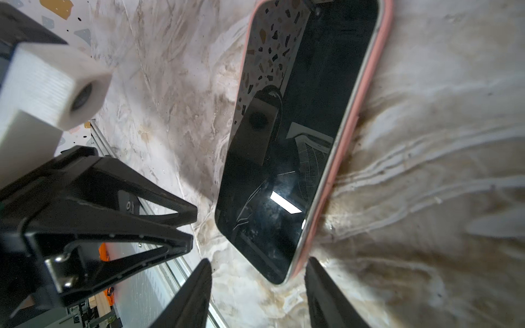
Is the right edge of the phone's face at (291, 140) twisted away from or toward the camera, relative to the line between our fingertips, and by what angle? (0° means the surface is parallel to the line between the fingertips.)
39° toward

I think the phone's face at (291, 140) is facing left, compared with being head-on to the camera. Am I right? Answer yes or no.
yes

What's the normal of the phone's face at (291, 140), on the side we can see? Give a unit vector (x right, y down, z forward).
x=-0.61, y=0.08, z=-0.79

